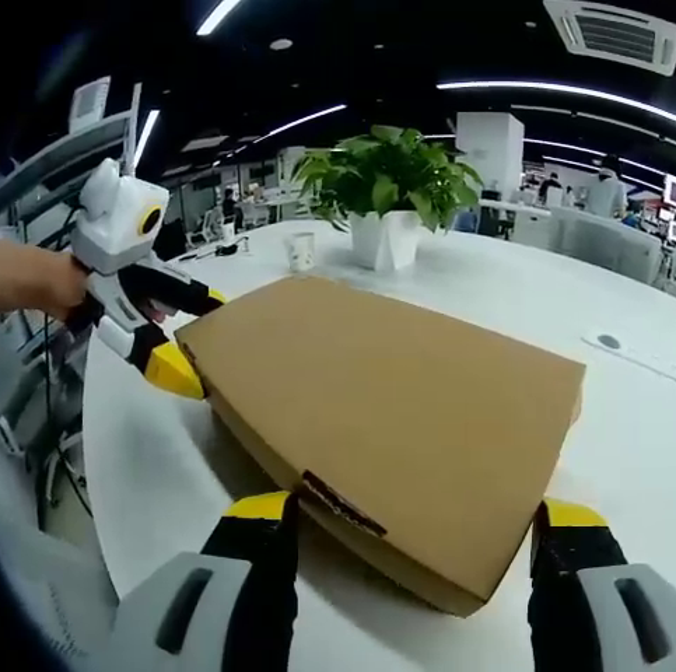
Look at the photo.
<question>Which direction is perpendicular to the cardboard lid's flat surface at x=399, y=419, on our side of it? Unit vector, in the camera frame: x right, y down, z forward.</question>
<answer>[-0.13, -0.86, -0.49]</answer>
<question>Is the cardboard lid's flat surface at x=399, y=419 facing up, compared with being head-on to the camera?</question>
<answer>yes</answer>
